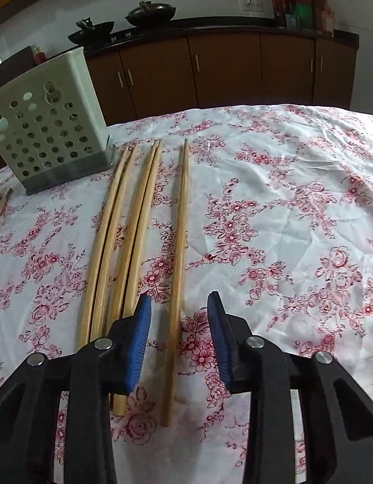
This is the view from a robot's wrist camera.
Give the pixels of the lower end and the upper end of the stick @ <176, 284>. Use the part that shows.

<165, 426> and <188, 139>

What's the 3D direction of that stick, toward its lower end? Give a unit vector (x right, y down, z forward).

(-0.05, 0.81, -0.58)

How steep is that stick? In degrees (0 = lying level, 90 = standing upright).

1 deg.

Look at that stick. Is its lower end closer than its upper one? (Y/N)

Y

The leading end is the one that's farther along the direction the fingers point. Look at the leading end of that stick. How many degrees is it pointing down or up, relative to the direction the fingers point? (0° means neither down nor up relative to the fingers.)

Up by 39 deg.

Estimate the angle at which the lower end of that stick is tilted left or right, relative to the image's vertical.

Left by 5 deg.

